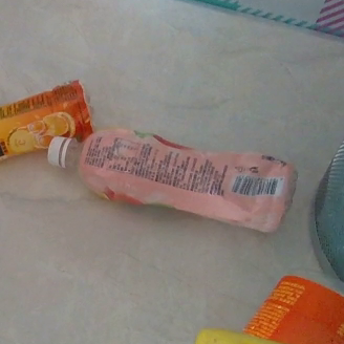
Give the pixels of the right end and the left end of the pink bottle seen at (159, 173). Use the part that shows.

(290, 201) and (48, 149)

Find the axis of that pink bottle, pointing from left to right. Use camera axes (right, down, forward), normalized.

[0.97, 0.23, -0.07]

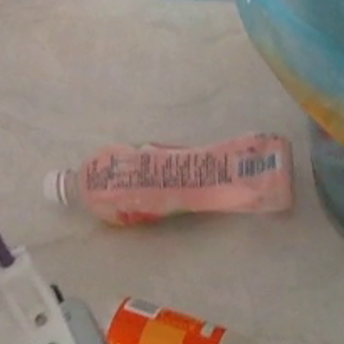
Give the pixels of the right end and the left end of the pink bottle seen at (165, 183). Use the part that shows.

(292, 177) and (44, 188)

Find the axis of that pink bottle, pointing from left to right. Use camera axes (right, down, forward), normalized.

[0.98, -0.05, -0.17]

